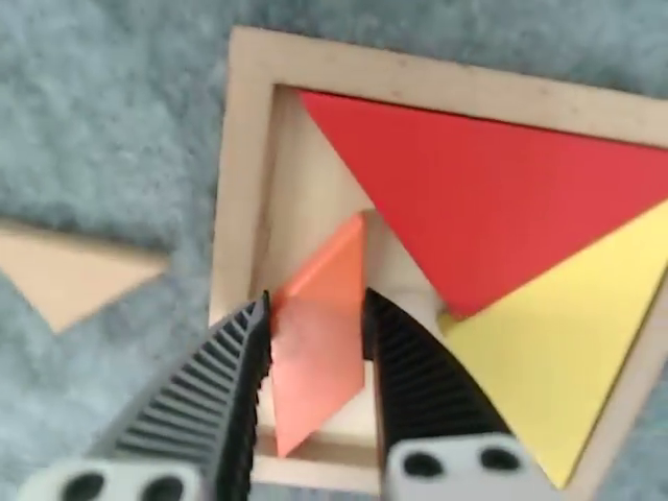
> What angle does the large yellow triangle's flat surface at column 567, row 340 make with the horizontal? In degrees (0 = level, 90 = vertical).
1 deg
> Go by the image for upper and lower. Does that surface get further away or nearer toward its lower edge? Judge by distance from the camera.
further away
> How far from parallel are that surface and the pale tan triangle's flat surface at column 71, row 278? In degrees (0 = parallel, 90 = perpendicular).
2 deg
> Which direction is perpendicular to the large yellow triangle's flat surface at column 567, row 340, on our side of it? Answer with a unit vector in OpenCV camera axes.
(0.00, 0.37, -0.93)
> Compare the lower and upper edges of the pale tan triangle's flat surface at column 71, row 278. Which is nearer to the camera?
upper
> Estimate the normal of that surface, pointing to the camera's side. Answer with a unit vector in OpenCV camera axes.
(0.03, 0.36, -0.93)
